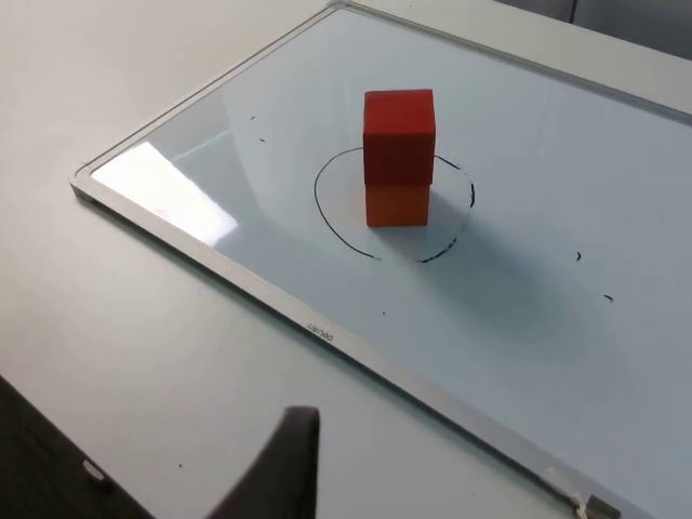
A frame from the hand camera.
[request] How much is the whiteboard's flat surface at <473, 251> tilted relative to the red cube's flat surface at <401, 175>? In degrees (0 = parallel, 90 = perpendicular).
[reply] 86 degrees
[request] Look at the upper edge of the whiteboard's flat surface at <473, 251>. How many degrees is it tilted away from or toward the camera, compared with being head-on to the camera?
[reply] 43 degrees away
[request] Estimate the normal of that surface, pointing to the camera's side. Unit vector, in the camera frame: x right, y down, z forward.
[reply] [-0.05, -0.67, -0.74]
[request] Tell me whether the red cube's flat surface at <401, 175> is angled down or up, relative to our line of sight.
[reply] down
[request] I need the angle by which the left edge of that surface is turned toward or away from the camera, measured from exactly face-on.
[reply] 2 degrees away
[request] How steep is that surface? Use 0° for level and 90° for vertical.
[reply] 86 degrees
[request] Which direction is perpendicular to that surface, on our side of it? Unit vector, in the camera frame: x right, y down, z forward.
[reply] [-0.07, 0.79, -0.61]
